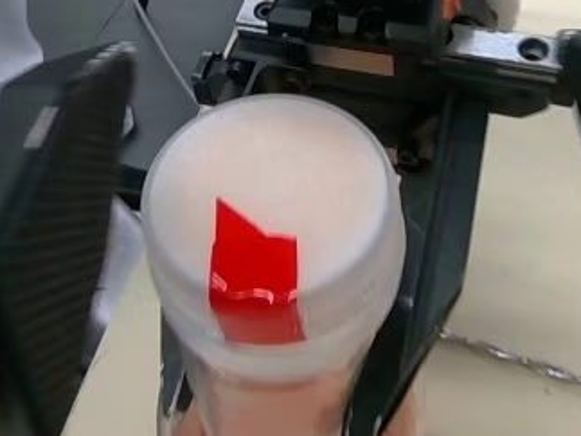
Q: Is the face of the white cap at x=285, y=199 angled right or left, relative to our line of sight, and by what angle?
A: left by 3 degrees
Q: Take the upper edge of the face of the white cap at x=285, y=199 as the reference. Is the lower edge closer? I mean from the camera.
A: yes
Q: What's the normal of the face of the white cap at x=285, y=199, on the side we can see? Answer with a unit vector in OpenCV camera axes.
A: (-0.04, -0.55, -0.83)
